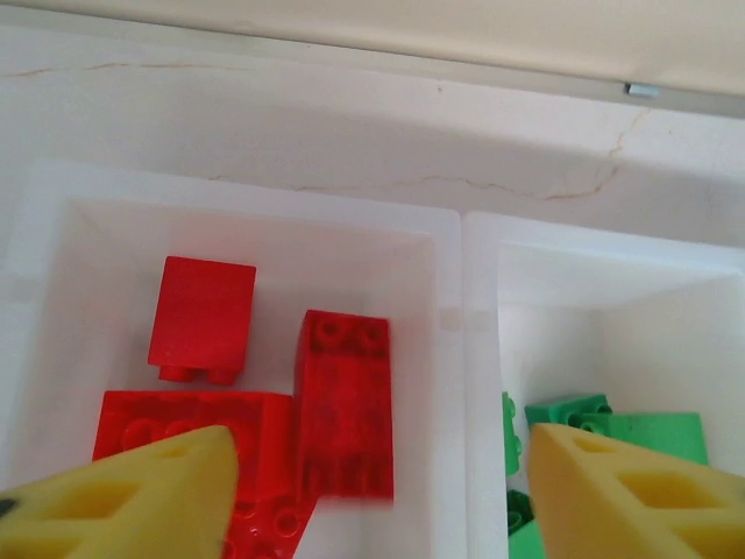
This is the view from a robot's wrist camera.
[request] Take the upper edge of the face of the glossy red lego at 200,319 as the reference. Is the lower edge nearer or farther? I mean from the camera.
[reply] Nearer
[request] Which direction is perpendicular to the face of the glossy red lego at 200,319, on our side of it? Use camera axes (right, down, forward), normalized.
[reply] x=0.27, y=-0.24, z=-0.93
